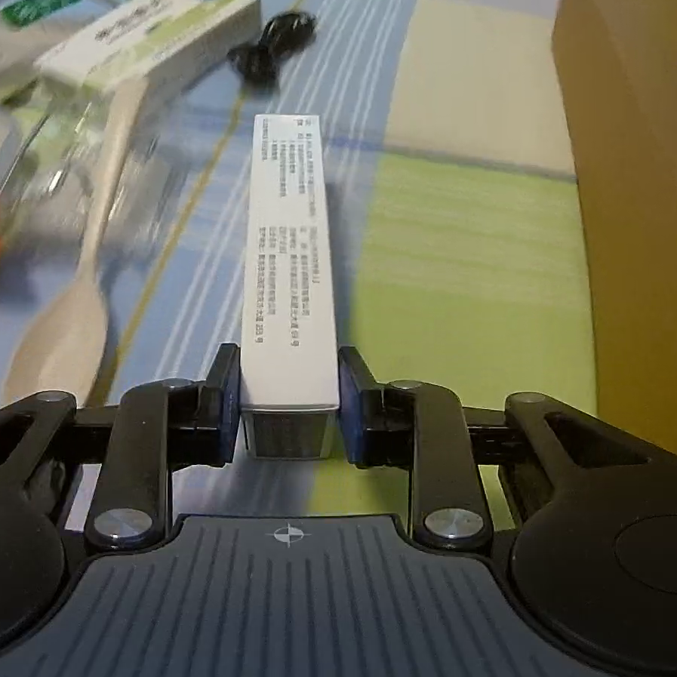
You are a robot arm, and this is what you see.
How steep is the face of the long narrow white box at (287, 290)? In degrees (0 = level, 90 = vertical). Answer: 4 deg
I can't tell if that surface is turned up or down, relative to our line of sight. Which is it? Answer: Up
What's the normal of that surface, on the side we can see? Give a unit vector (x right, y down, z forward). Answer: (0.04, -0.55, -0.83)
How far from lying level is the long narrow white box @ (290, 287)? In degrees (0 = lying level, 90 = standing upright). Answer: 4 deg
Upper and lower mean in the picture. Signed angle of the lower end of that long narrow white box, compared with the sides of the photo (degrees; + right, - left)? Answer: 0
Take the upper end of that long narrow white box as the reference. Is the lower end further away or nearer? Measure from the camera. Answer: Nearer
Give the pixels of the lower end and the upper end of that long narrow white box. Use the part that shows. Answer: (290, 458) and (288, 115)
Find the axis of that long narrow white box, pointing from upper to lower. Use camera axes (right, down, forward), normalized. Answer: (0.06, 0.83, -0.55)
